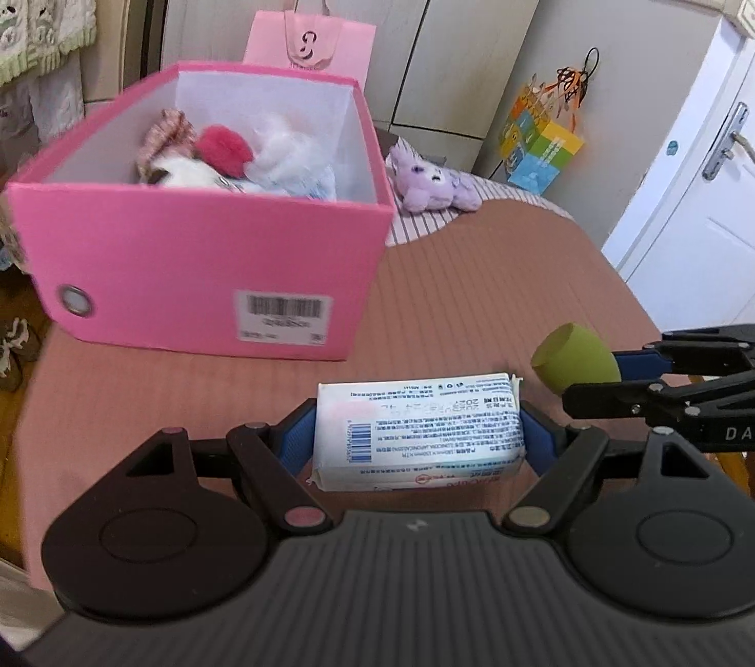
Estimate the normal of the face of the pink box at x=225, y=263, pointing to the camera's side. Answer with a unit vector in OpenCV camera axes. (0.12, 0.77, -0.63)
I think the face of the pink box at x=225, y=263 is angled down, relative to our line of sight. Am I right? Yes.
